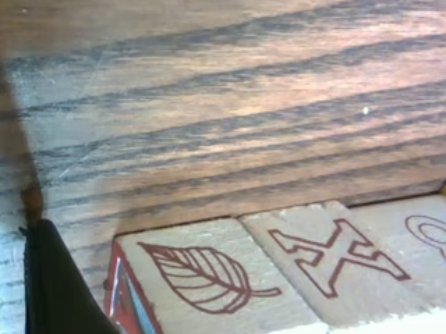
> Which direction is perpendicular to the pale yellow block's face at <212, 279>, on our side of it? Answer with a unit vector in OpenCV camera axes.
[0.22, -0.80, -0.55]
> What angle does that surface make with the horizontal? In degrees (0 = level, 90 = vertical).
87 degrees
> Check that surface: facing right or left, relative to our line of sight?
Right
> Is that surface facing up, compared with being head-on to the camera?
Yes
